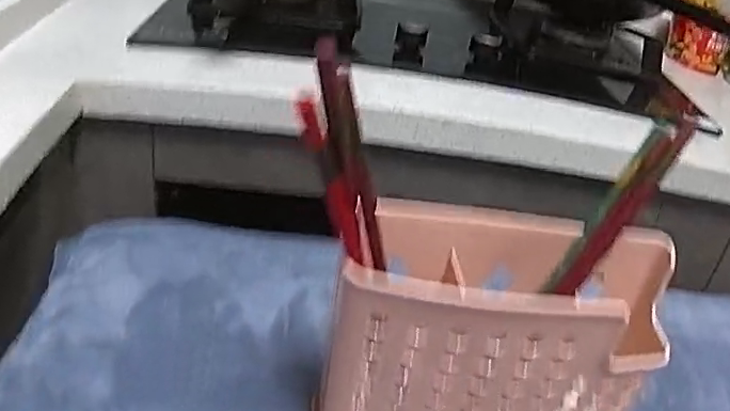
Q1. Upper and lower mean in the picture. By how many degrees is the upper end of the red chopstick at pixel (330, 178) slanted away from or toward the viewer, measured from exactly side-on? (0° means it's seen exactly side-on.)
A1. Toward by 33°.

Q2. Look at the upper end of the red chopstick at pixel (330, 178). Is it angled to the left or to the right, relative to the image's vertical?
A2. Left.

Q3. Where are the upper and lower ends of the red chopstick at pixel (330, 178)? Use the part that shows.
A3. (302, 94) and (357, 263)

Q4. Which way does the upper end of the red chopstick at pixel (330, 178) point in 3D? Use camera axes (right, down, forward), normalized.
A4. (-0.23, -0.79, -0.58)

